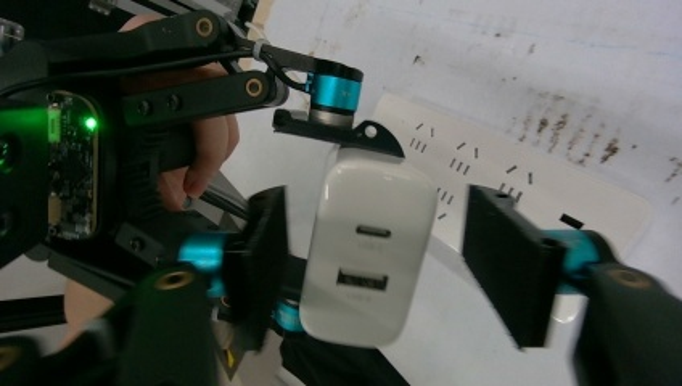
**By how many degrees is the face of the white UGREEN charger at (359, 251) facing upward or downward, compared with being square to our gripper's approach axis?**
3 deg down

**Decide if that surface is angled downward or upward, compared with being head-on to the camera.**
down

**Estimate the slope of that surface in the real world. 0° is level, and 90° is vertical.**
47 deg

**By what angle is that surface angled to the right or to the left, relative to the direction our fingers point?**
4 deg left

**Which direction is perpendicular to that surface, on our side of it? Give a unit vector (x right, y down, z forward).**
x=-0.06, y=0.35, z=-0.93

